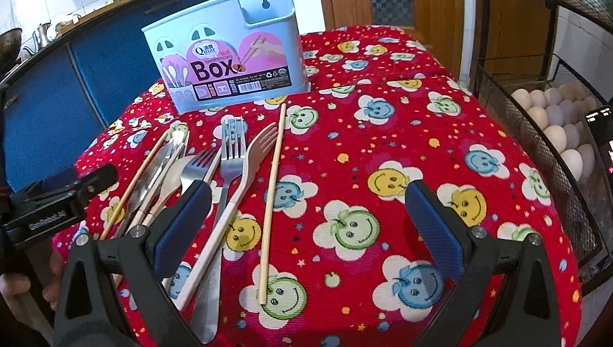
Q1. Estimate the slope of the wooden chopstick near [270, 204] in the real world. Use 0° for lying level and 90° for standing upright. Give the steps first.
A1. Ends: lower [260, 304]; upper [284, 102]
Axis, upper to lower (right, down, forward): (-0.01, 0.77, -0.64)
Up: (-0.20, -0.64, -0.75)
Result: 1 deg

